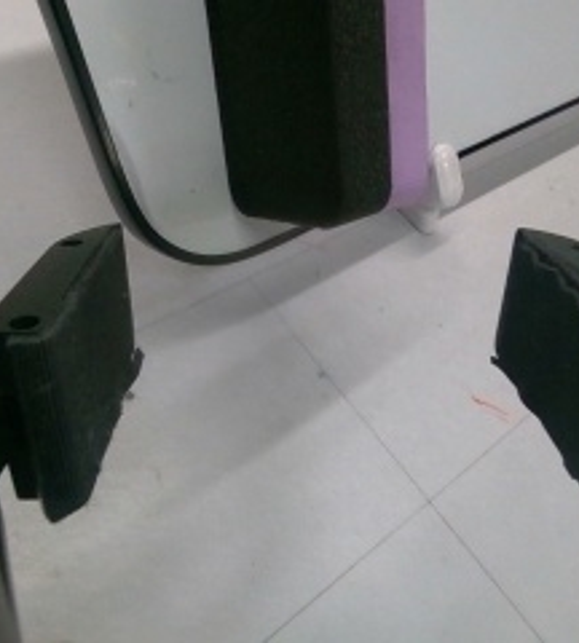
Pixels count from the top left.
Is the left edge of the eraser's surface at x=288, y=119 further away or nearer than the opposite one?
further away

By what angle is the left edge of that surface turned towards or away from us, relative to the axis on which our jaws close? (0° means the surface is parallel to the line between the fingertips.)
away by 49°

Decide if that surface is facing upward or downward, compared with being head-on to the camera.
down

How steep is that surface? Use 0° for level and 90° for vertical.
81°

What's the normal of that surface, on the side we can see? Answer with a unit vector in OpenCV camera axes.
[-0.75, 0.31, -0.58]

